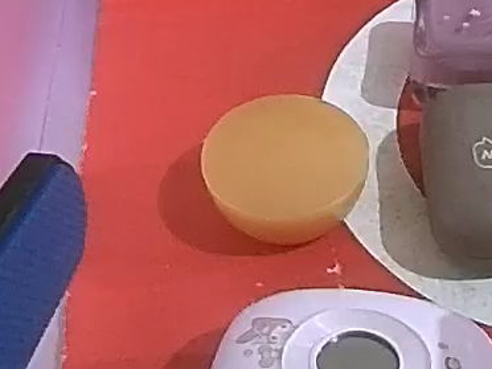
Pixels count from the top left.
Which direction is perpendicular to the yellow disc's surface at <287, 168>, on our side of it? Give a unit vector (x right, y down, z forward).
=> (-0.06, -0.59, -0.81)
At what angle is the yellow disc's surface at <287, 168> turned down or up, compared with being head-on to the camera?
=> 37° up
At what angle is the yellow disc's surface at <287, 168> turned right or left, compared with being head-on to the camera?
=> 1° left
